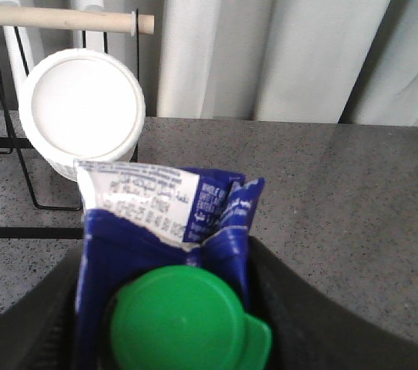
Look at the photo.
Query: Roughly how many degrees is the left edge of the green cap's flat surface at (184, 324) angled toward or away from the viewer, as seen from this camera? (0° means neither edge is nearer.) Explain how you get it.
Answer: Normal (right, down, forward): [0.06, -0.32, -0.95]
Result: 0°
